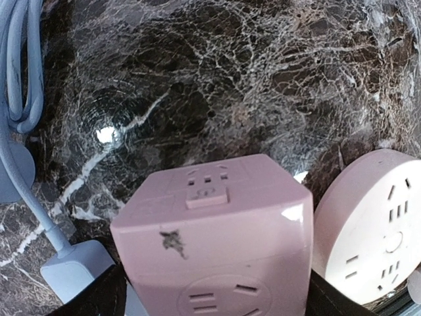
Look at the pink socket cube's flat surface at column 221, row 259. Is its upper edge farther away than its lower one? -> no
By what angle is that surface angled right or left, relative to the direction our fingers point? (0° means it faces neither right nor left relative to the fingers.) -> 2 degrees left
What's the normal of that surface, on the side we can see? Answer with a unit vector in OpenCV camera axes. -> x=-0.02, y=0.18, z=-0.98
